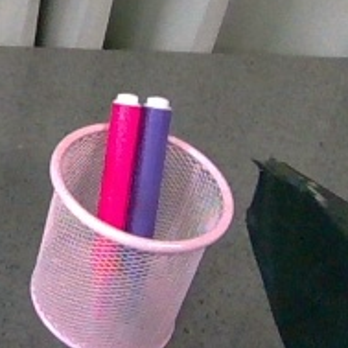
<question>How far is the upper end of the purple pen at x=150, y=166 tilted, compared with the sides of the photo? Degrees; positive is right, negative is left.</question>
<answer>8</answer>
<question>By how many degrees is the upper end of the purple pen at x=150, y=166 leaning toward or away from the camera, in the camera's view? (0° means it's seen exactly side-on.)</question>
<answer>6° toward</answer>
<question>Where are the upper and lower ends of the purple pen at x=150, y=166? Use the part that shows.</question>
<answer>x=160, y=97 and x=139, y=235</answer>
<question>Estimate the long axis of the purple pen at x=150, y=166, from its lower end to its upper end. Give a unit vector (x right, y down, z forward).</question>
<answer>(0.17, -0.98, -0.12)</answer>
